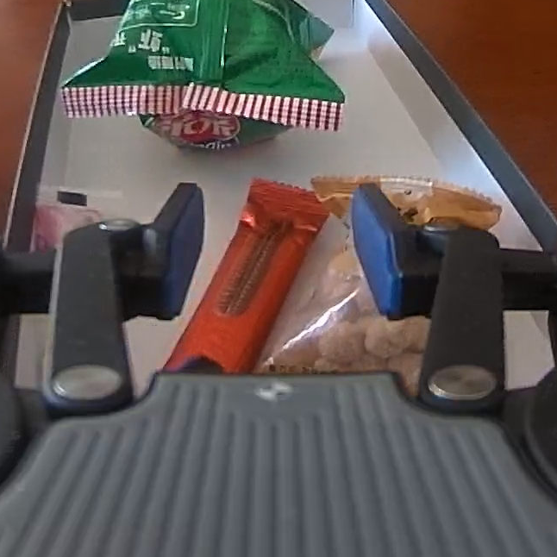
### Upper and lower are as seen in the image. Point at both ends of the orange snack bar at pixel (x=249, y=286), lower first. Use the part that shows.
(x=206, y=387) and (x=292, y=184)

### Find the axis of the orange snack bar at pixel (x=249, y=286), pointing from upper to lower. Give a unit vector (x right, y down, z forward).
(-0.29, 0.76, -0.58)

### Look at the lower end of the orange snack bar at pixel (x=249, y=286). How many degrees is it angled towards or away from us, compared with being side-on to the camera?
35° towards us.

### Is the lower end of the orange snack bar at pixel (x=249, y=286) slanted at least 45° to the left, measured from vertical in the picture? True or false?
False.

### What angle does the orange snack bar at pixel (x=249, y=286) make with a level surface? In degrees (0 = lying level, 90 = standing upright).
1°.

